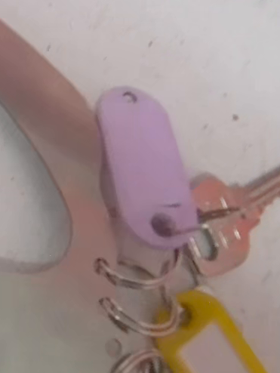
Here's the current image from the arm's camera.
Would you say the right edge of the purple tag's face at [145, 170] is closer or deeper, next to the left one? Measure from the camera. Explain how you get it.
Normal (right, down, forward): (0.42, -0.37, -0.83)
Result: deeper
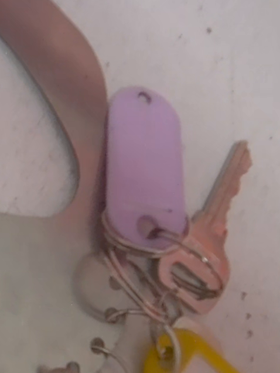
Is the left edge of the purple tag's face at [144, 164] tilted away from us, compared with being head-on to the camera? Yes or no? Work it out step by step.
Normal (right, down, forward): (0.56, -0.31, -0.77)
Result: no
